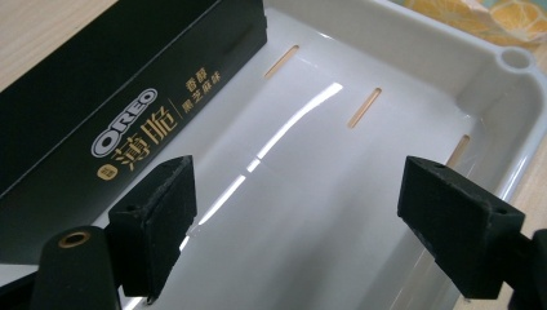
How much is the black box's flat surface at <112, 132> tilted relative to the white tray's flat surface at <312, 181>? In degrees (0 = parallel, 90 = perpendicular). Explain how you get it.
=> Normal (right, down, forward): (0.77, 0.52, -0.37)
Other normal: (-0.10, -0.39, -0.92)
Result: 87 deg
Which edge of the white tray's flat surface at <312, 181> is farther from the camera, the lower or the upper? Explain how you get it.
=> Normal (right, down, forward): (-0.10, -0.39, -0.92)
Result: upper
